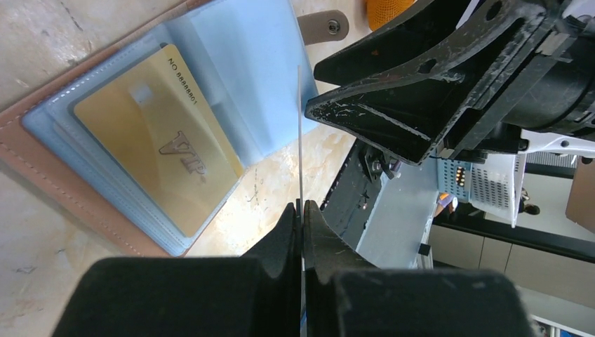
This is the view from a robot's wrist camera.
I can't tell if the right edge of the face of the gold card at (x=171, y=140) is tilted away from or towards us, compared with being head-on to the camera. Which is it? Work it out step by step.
Normal (right, down, forward): [0.83, 0.15, -0.54]
Result: away
